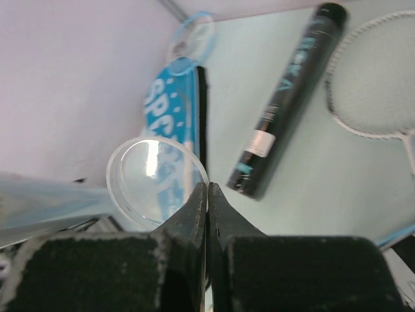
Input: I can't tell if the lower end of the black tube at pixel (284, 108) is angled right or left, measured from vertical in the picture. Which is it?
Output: left
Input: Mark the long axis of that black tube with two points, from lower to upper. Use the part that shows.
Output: (241, 193) and (336, 4)
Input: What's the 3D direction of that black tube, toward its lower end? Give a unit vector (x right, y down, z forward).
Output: (-0.46, 0.89, -0.02)
